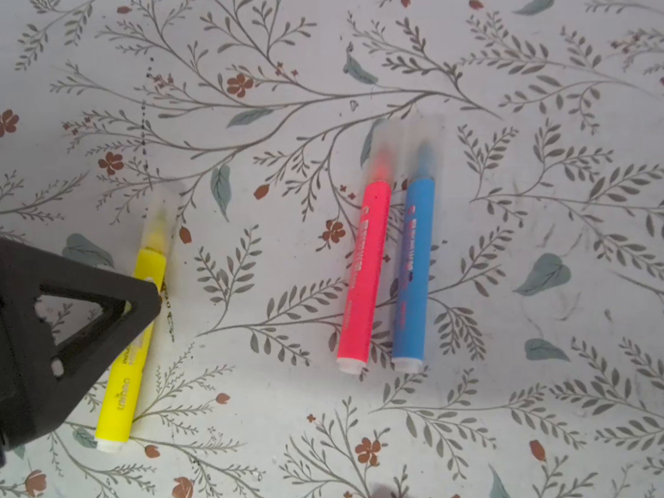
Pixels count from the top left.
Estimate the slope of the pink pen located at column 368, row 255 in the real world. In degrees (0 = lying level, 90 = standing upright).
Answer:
2 degrees
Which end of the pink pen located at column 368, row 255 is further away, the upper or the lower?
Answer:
the upper end
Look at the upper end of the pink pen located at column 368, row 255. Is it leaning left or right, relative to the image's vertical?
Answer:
right
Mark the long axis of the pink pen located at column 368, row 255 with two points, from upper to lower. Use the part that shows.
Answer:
column 388, row 121 and column 351, row 373
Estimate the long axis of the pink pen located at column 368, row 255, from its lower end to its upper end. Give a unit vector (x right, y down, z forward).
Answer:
[0.15, -0.89, 0.43]
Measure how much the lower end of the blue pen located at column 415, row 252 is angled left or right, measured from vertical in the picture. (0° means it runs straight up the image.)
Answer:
5 degrees left
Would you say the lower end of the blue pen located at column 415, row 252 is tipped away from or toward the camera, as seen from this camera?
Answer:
toward the camera
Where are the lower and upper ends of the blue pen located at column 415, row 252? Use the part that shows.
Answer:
column 405, row 372 and column 428, row 117
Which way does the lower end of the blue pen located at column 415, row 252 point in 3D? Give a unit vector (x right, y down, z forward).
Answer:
[-0.12, 0.89, -0.43]
